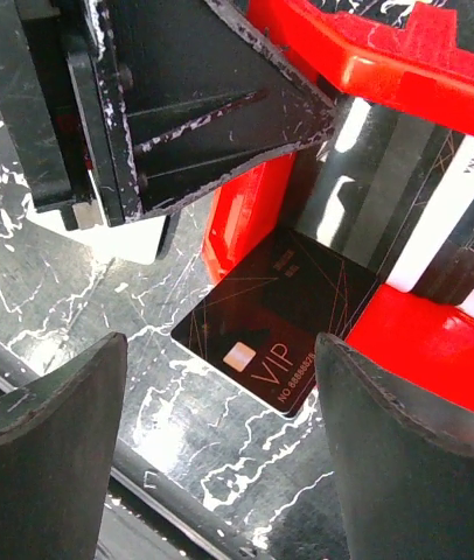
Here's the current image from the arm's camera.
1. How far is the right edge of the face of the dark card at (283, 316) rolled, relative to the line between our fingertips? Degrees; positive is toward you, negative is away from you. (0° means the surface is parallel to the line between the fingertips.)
-6
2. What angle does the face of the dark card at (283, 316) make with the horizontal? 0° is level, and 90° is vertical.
59°
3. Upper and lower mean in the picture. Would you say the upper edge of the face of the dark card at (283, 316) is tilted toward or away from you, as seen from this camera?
away
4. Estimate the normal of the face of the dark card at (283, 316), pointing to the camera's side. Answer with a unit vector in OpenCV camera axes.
x=0.12, y=-0.64, z=-0.76
